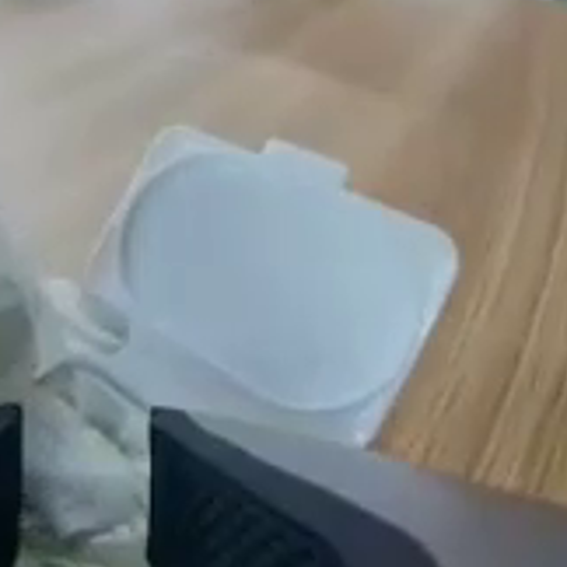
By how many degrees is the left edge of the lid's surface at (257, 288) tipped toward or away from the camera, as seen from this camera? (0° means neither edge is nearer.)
17° away.

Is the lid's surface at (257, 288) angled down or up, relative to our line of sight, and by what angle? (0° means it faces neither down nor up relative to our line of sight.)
5° up.

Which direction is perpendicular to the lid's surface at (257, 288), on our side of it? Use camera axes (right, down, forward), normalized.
(-0.25, -0.09, -0.96)

